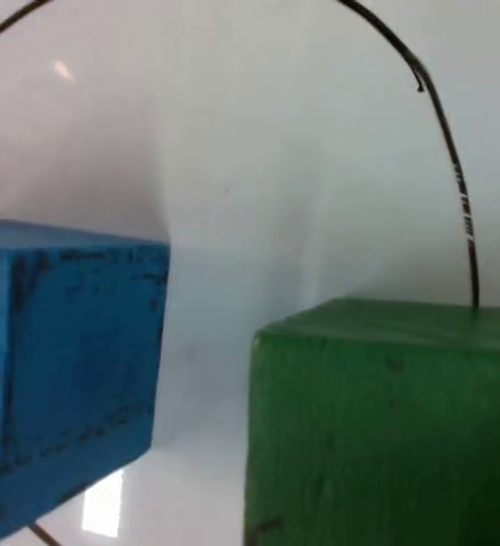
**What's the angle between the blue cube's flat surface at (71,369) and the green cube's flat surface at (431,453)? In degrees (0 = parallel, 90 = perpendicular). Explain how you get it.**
Normal (right, down, forward): [0.92, 0.11, -0.37]
Other normal: [-0.33, 0.01, -0.94]
Result: 87 degrees.

